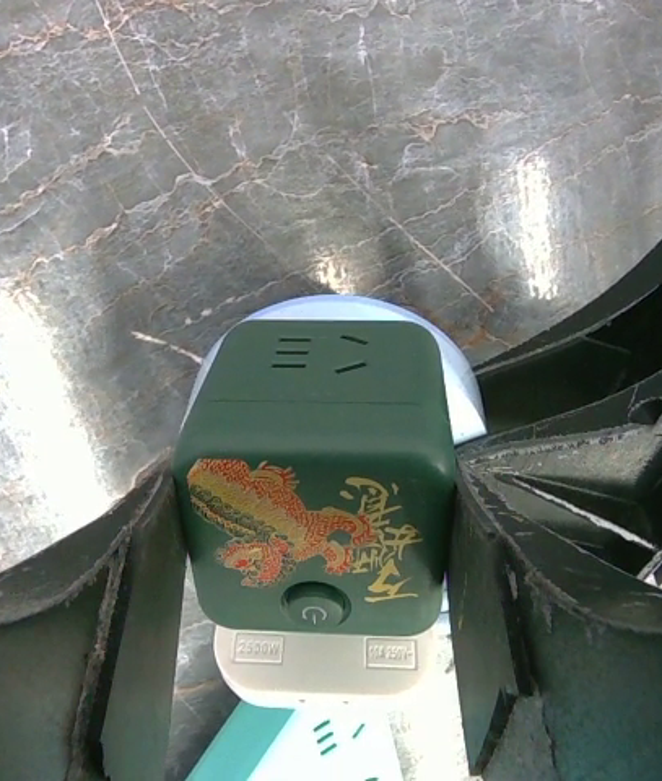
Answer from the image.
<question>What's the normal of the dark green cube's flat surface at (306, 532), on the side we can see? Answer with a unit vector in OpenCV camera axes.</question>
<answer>[-0.07, 0.50, -0.86]</answer>
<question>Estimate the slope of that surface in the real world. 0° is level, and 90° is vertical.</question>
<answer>26°.</answer>
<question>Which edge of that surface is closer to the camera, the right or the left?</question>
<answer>Right.</answer>
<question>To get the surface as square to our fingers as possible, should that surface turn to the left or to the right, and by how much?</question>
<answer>Turn it right by 5°.</answer>
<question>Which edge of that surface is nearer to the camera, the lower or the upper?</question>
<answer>Upper.</answer>
